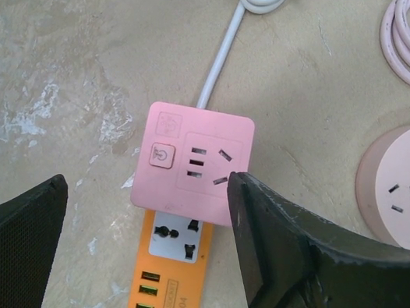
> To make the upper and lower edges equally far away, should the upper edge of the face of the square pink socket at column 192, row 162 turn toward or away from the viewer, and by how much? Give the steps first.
Normal (right, down, forward): [0.02, -0.05, -1.00]
Result: Turn it 2° toward the viewer.
